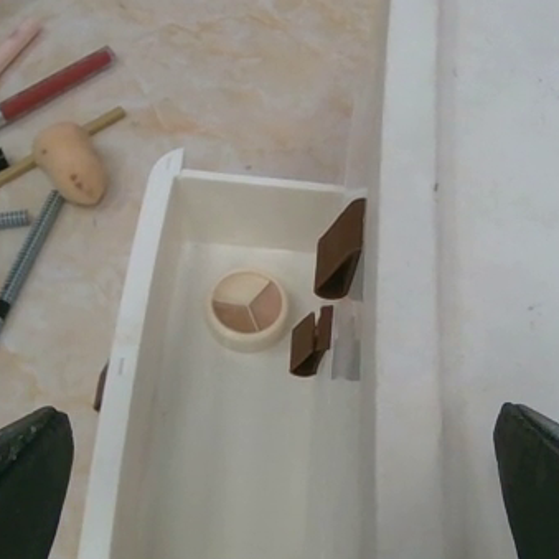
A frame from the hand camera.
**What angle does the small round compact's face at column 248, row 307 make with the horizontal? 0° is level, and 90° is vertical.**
4°

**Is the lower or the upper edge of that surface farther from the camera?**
The upper edge

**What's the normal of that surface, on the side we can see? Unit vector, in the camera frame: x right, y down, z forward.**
[0.01, -0.44, -0.90]

